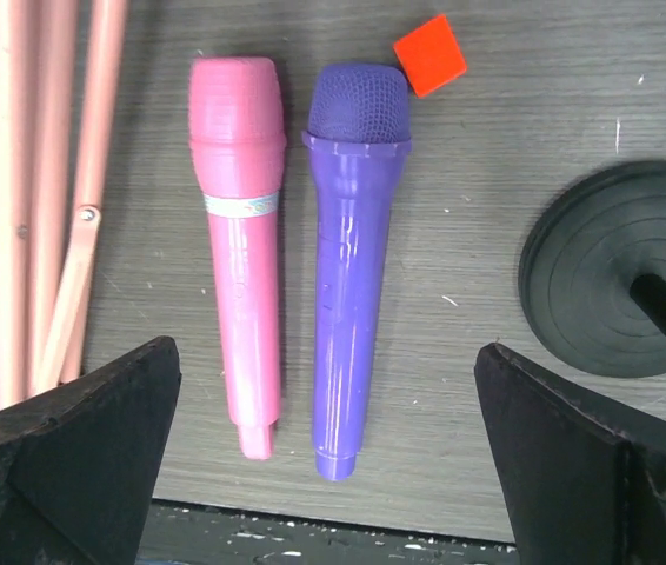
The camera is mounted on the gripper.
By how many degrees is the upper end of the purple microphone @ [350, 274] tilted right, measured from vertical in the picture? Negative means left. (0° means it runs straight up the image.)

4

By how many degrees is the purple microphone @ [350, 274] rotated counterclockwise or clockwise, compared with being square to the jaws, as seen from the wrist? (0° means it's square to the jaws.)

clockwise by 3 degrees

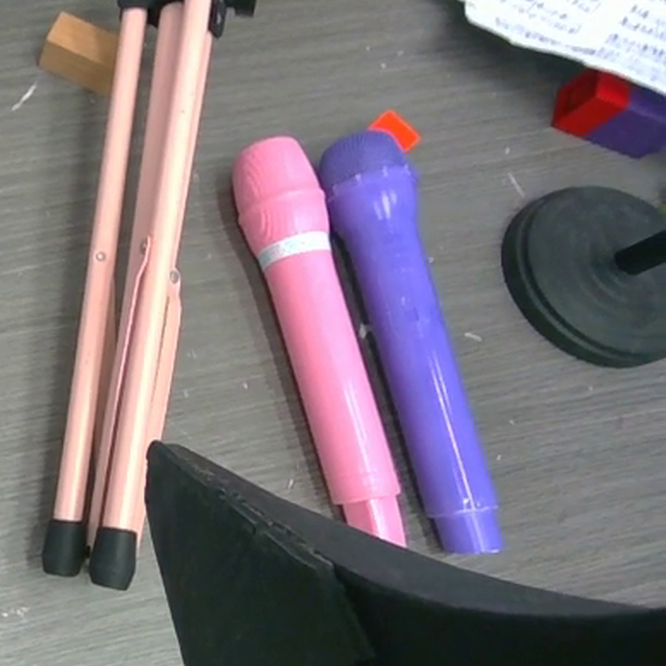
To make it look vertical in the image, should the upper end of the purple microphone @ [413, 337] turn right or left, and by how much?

turn it right by 17 degrees

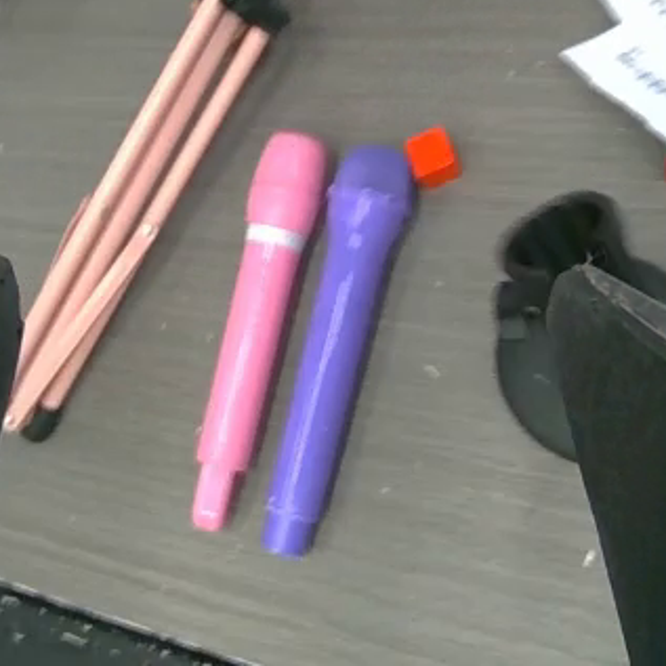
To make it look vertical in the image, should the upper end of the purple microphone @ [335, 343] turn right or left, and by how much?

turn it left by 13 degrees

